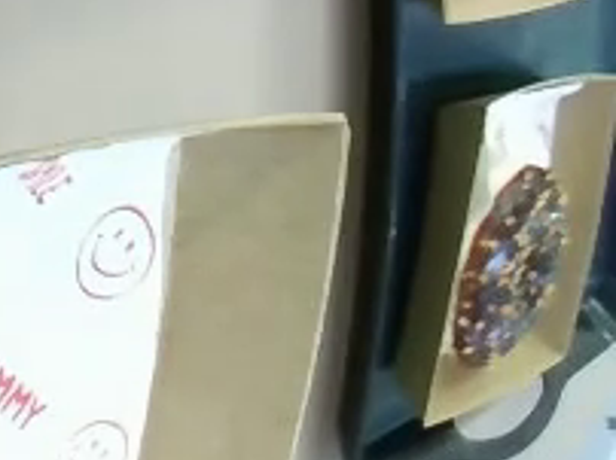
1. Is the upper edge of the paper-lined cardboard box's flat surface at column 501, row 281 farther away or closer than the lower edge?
Closer
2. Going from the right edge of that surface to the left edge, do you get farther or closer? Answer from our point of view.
Closer
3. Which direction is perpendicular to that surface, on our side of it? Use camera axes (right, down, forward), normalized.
x=0.64, y=0.36, z=-0.68
